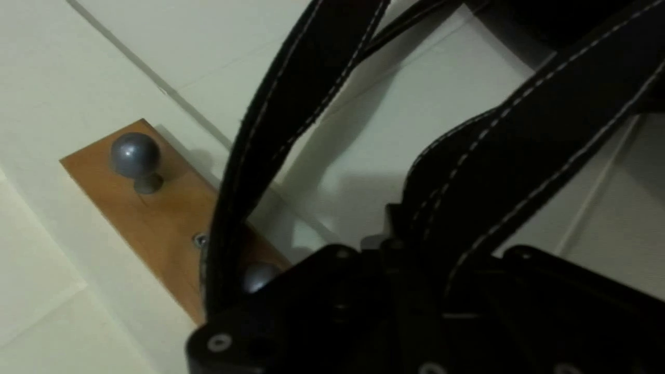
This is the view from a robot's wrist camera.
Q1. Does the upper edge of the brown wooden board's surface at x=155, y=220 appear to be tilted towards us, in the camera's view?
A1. No

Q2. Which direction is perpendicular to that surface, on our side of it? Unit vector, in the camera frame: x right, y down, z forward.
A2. (0.15, -0.55, -0.82)

